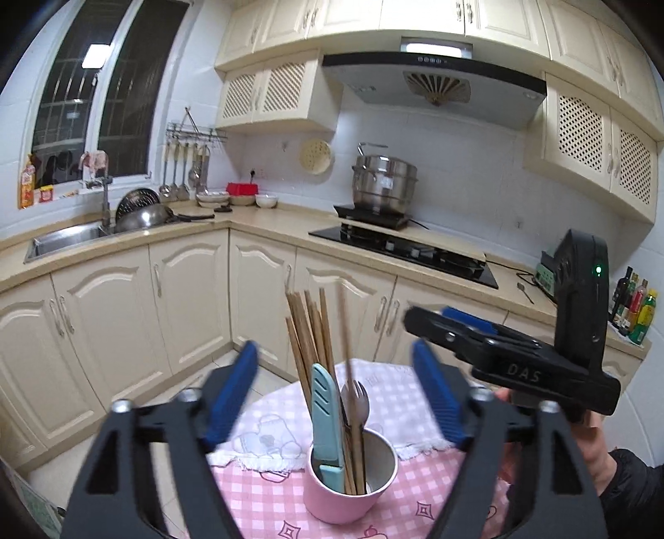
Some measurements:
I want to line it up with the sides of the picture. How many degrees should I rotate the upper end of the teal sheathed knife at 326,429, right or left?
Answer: turn it 4 degrees right
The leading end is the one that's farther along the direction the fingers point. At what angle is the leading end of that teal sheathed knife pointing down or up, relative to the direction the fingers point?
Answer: 74 degrees up
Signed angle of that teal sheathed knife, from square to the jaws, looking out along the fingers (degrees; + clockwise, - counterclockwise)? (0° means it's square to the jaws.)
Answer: -3
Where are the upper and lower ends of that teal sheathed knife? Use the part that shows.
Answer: 322,363 and 331,494
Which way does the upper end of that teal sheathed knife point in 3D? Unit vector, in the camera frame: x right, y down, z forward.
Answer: [-0.04, -1.00, 0.05]
